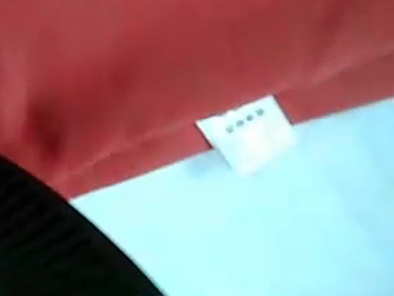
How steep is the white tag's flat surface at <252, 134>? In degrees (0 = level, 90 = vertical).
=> 6°
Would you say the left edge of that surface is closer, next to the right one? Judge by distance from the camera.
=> Yes
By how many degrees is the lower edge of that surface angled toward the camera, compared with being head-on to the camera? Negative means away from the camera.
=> -27
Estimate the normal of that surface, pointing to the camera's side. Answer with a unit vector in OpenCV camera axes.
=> [0.32, 0.44, -0.84]
